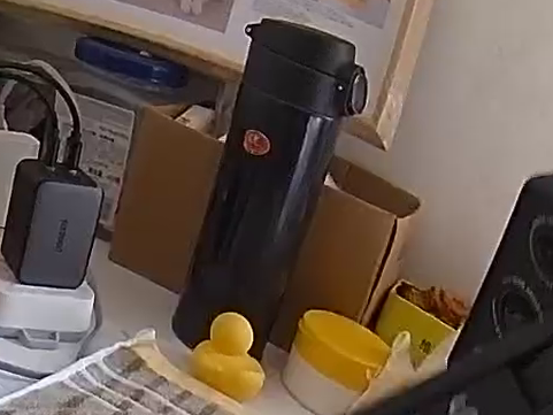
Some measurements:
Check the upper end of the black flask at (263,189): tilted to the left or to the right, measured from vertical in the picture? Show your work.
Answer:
Ends: upper (313,26); lower (203,351)
Result: right
